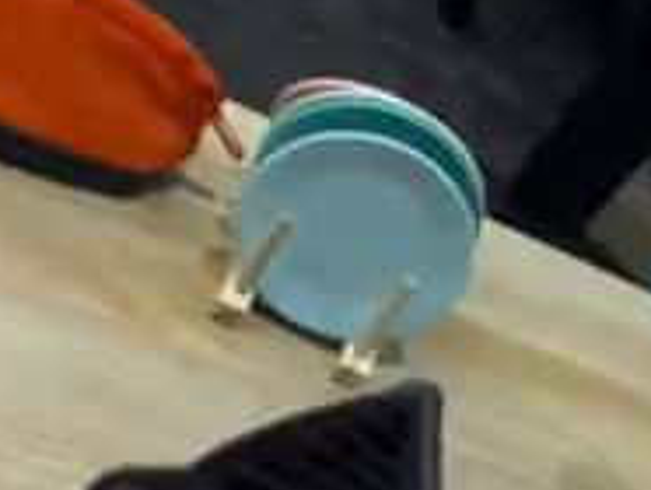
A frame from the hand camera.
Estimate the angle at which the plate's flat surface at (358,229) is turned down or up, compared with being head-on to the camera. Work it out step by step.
Normal (right, down, forward): x=-0.13, y=0.54, z=-0.83
Result: 32° down
